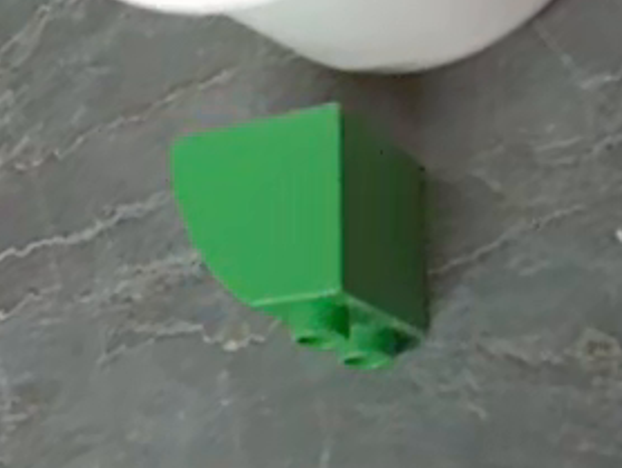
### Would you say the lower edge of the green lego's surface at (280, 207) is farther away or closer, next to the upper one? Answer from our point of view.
closer

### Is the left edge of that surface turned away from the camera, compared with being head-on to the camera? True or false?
true

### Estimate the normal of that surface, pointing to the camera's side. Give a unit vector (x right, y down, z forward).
[-0.46, -0.25, -0.85]

